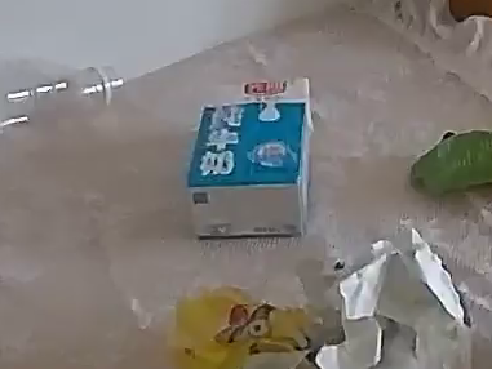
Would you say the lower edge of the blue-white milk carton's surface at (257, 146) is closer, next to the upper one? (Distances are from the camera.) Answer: Yep.
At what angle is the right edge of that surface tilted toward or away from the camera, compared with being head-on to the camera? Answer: Toward the camera by 9 degrees.
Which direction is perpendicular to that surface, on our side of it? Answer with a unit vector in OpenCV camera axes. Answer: [-0.11, -0.77, -0.63]
